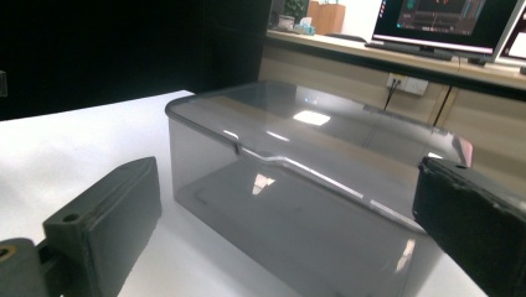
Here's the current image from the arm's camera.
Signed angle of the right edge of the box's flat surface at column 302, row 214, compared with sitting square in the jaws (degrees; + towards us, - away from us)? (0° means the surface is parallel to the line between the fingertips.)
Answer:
38
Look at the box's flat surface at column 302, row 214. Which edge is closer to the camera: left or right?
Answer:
The right edge.
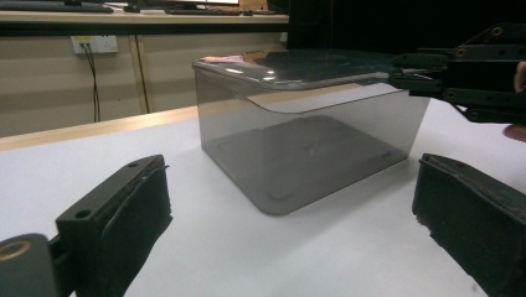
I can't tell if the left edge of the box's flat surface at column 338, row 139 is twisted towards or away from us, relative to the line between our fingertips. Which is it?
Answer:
Towards us.
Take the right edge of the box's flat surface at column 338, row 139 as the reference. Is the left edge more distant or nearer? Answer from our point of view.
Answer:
Nearer.
